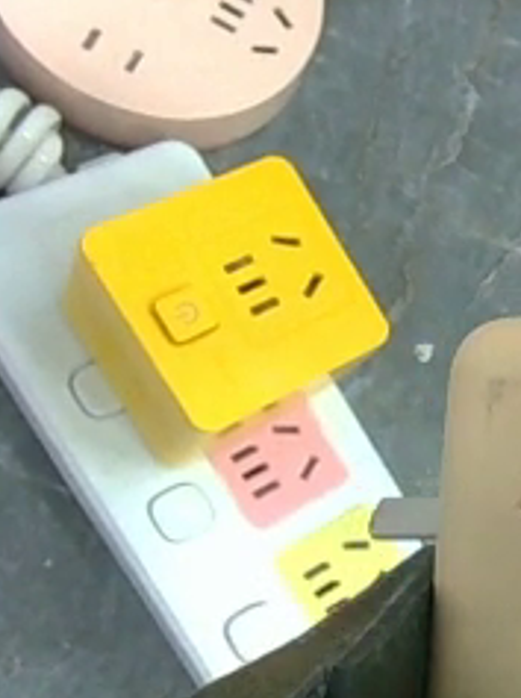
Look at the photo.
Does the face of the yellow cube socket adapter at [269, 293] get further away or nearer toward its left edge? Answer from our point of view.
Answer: Nearer.
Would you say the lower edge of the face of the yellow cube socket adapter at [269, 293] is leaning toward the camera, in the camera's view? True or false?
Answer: True.
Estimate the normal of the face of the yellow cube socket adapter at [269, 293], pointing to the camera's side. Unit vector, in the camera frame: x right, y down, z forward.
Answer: (0.21, -0.23, -0.95)
